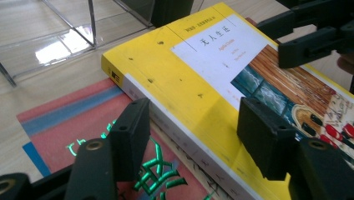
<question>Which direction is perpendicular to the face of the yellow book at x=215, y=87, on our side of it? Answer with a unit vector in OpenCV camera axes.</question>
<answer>x=0.28, y=-0.52, z=-0.81</answer>
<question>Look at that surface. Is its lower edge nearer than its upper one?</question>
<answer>yes</answer>
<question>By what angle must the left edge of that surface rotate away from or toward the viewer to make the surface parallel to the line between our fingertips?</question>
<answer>turn it away from the viewer by 16 degrees</answer>
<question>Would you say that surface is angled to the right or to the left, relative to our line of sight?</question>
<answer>right</answer>
